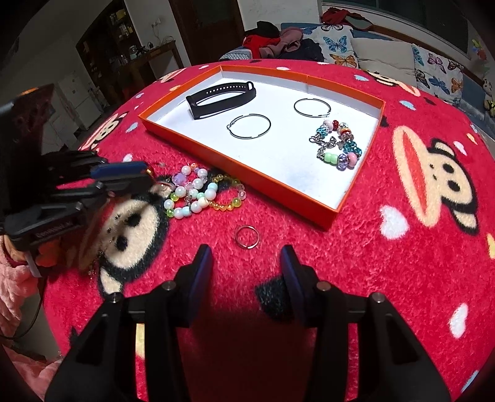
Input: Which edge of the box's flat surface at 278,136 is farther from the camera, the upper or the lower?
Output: upper
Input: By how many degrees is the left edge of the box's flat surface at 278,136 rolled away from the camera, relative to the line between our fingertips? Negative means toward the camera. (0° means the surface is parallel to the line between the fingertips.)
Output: 10
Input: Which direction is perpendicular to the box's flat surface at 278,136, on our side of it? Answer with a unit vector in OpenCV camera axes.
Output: (-0.17, -0.52, -0.84)
